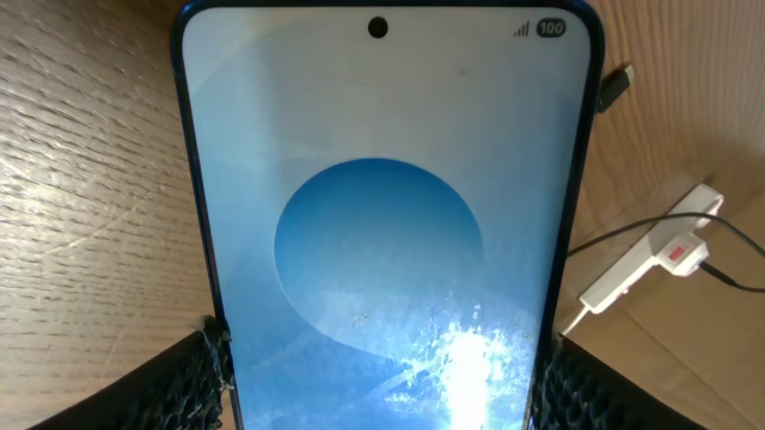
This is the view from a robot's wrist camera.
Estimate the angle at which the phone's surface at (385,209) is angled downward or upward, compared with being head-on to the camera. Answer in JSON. {"direction": "down", "degrees": 20}
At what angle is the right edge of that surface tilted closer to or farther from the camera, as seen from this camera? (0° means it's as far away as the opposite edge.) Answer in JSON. {"direction": "closer", "degrees": 3}
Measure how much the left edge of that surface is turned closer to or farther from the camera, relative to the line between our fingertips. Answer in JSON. {"direction": "farther", "degrees": 3}
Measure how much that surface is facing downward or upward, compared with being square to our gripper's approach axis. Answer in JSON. {"direction": "up", "degrees": 6}
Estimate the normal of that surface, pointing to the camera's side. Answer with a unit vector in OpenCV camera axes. (-0.06, 0.35, -0.94)
